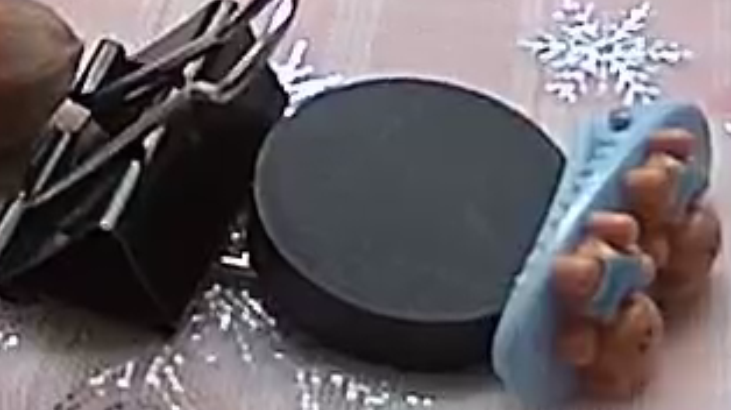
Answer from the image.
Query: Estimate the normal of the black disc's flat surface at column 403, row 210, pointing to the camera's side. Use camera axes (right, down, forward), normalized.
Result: x=0.10, y=-0.64, z=-0.76
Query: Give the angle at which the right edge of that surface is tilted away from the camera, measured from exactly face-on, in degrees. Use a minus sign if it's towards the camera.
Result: 9
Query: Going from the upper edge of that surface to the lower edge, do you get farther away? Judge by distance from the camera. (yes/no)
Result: no
